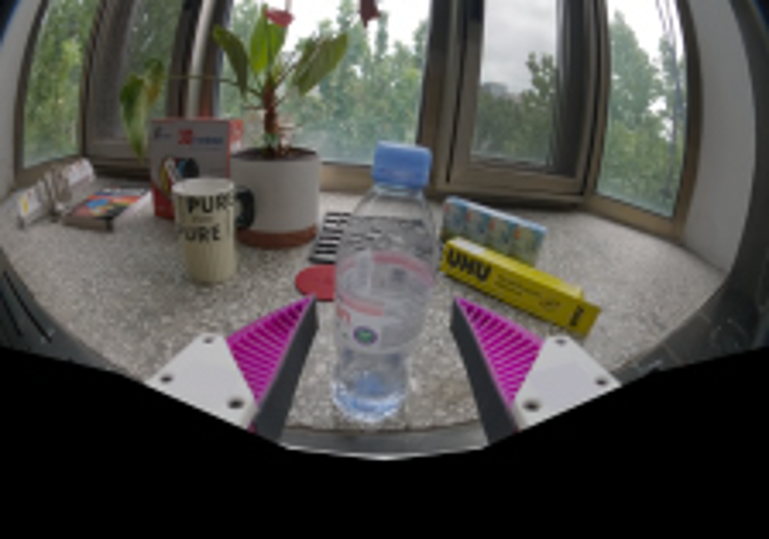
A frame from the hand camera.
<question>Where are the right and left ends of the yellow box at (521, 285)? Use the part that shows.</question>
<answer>(594, 319) and (444, 248)</answer>
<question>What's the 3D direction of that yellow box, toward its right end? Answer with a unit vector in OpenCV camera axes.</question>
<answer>[0.69, 0.46, -0.56]</answer>
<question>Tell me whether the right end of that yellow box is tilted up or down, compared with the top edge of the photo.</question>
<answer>Down</answer>
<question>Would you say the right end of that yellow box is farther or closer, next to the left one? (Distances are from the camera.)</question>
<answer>Closer</answer>
